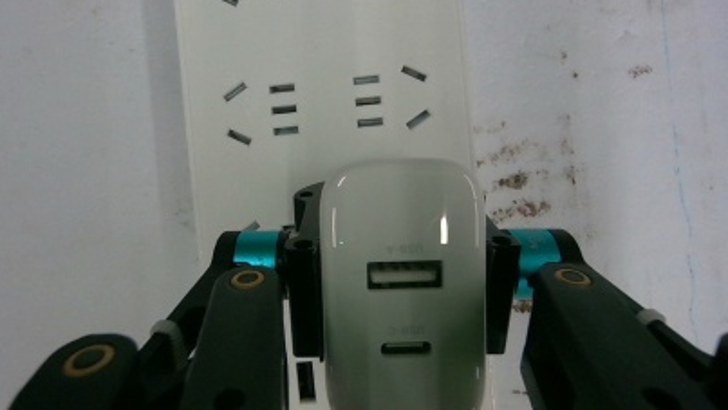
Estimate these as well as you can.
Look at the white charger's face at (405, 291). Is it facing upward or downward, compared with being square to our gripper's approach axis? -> Up.
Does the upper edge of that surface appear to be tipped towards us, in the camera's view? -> Yes.
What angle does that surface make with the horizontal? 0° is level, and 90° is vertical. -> 2 degrees.
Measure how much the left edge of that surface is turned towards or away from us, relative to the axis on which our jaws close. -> Away by 2 degrees.
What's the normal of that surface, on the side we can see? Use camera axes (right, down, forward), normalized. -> x=0.02, y=0.09, z=-1.00
